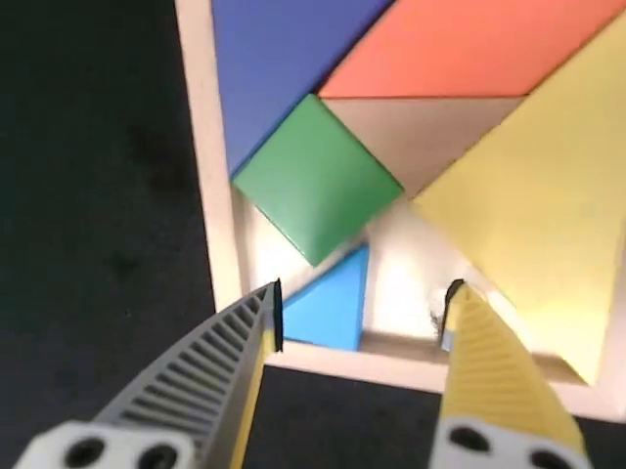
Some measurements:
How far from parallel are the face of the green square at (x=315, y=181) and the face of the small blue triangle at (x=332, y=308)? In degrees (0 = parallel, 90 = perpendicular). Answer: 0°
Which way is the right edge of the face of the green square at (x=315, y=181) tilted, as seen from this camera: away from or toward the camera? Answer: Toward
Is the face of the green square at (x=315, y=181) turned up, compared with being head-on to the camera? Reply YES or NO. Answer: NO
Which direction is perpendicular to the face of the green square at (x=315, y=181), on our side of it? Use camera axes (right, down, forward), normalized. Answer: x=-0.28, y=0.31, z=-0.91
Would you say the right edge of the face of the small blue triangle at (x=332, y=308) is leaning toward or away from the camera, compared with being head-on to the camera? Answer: Toward
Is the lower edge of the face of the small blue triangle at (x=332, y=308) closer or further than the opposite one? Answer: Further
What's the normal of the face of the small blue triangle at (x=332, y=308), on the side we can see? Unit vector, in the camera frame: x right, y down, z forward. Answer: x=-0.28, y=0.31, z=-0.91
